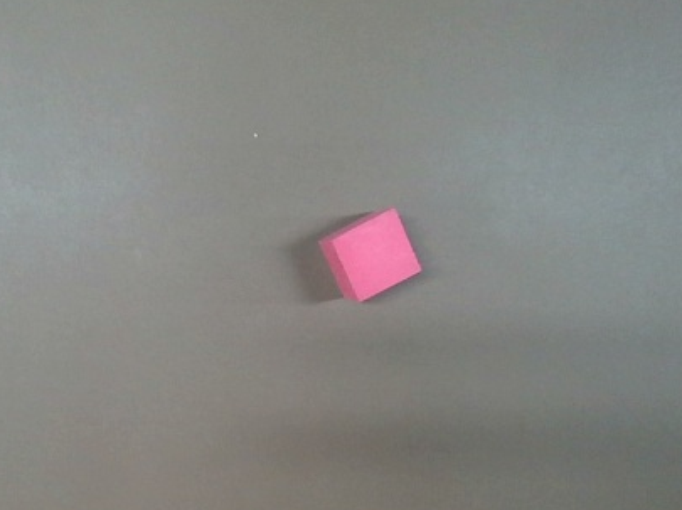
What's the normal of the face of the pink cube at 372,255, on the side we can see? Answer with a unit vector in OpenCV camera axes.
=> x=0.18, y=-0.01, z=-0.98
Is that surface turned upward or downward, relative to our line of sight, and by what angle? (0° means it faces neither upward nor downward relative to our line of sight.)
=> 0°
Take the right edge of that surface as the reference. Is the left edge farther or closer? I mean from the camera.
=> Closer
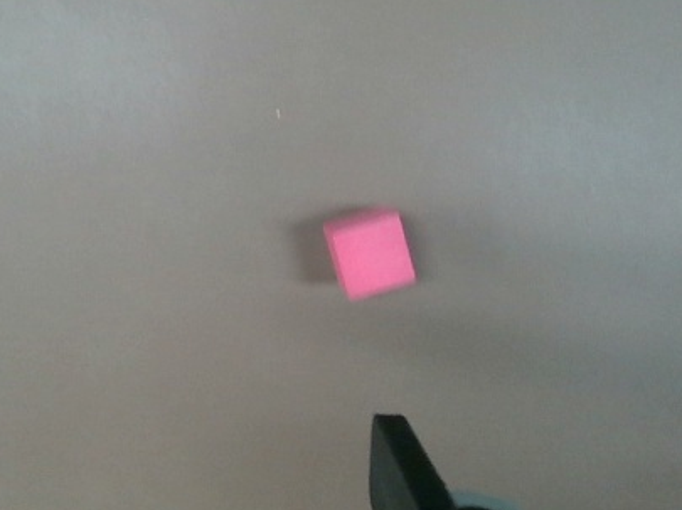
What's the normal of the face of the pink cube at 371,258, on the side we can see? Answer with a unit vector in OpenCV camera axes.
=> x=0.11, y=0.16, z=-0.98
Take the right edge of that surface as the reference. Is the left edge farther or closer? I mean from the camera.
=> Closer
